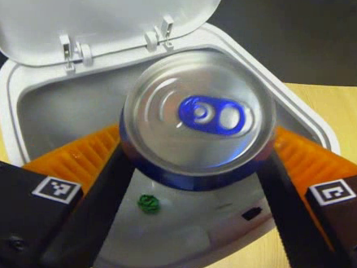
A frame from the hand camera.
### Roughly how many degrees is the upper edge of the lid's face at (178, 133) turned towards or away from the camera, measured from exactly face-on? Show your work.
Normal (right, down, forward): x=0.01, y=-0.03, z=-1.00
Result: away by 2°

